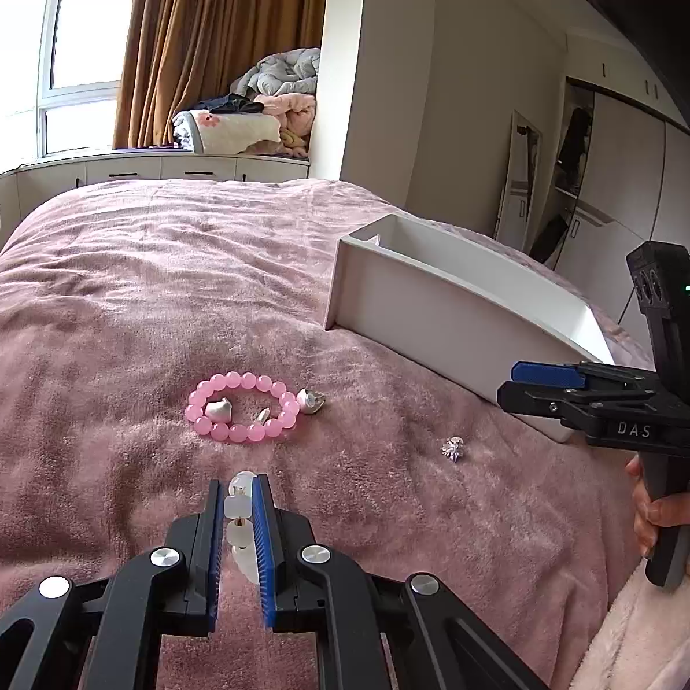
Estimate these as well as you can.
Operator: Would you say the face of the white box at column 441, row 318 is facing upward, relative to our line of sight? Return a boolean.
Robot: false
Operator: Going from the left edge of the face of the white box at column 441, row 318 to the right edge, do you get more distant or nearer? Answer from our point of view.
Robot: nearer
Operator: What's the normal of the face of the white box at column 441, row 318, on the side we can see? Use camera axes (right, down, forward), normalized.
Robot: [-0.44, 0.52, -0.73]
